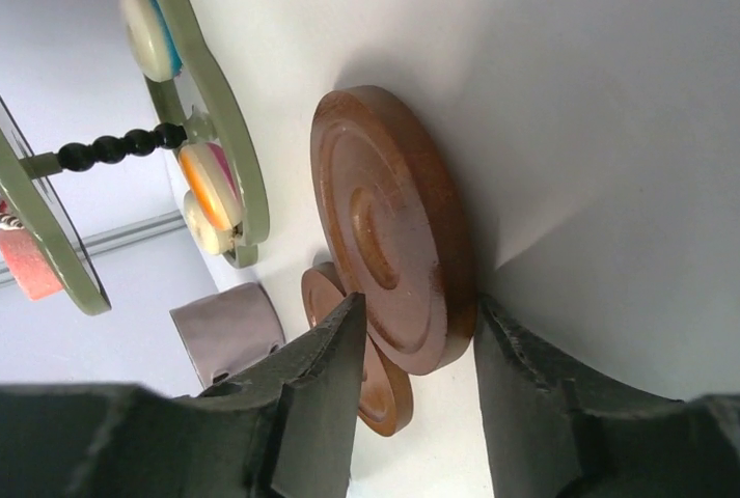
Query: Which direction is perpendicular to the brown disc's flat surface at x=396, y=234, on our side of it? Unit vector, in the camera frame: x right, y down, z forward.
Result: (-0.87, 0.32, -0.38)
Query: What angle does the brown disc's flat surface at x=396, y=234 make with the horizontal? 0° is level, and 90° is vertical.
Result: 3 degrees.
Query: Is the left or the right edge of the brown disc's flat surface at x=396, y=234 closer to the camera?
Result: The right edge.
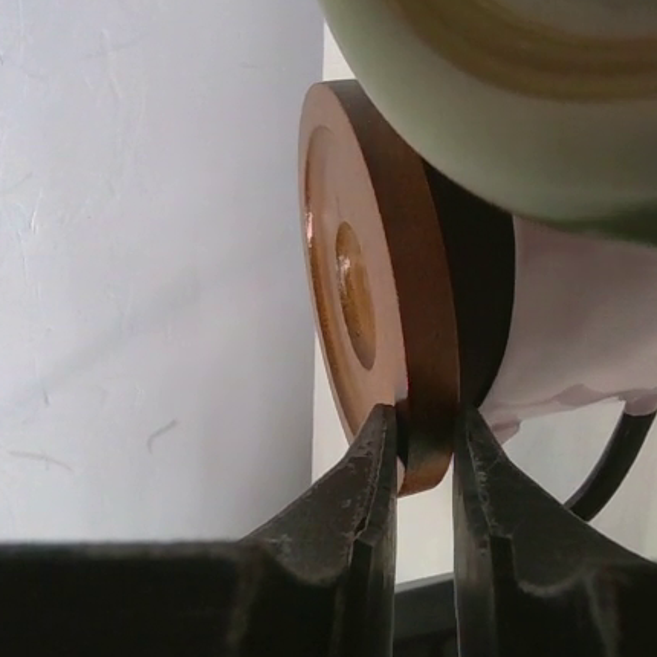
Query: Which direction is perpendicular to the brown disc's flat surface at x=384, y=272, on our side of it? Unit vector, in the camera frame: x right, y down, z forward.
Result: (-0.97, 0.19, -0.16)
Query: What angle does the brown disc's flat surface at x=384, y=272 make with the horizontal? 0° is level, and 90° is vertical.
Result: 12 degrees.
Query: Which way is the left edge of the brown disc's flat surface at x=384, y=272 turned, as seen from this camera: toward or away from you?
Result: Away from me.
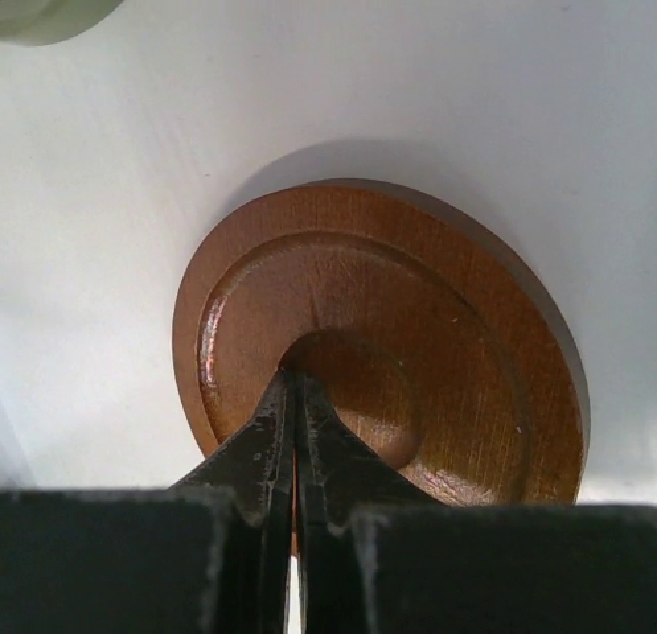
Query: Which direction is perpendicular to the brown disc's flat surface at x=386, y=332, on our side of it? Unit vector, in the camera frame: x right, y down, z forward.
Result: (-0.50, 0.27, -0.82)
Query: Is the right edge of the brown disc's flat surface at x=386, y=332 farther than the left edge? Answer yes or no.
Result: No.
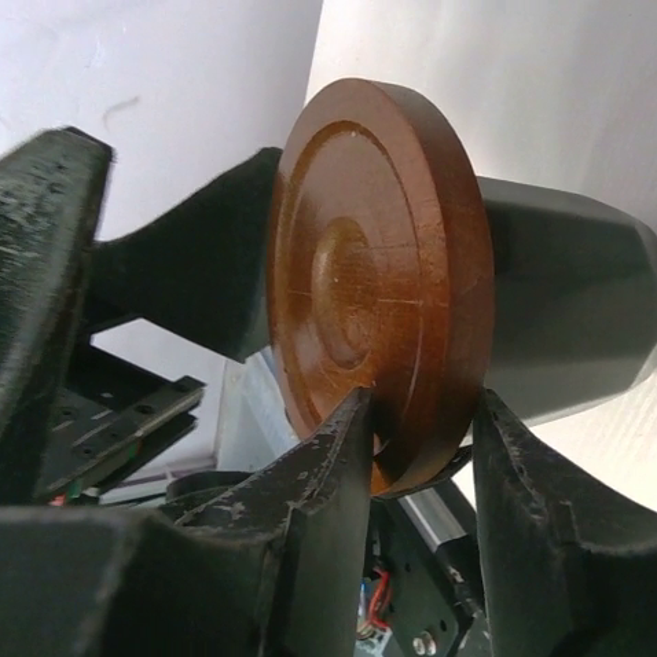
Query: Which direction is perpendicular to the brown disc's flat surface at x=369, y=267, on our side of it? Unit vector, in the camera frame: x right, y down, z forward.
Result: (-0.91, 0.08, -0.42)
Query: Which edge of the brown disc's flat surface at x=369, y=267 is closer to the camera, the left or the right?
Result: The right edge.
